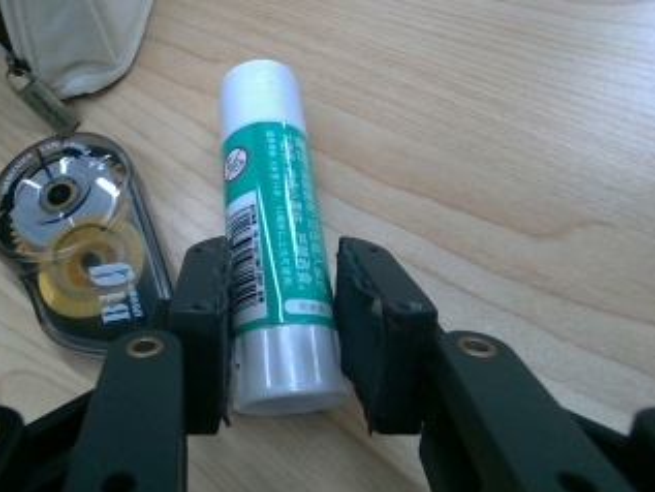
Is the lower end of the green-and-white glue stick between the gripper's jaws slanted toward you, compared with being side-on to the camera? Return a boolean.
True
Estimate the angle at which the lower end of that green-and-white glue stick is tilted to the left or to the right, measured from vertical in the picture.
5 deg right.
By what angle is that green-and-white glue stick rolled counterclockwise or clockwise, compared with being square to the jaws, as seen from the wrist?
4 deg CCW.
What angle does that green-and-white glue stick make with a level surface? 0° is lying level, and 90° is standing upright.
3 deg.
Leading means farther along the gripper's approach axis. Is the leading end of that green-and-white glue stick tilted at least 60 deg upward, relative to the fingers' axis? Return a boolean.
False
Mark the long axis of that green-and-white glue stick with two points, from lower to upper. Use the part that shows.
column 289, row 414 and column 260, row 59
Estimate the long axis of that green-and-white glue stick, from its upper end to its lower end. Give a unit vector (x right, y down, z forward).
(0.12, 0.89, -0.43)
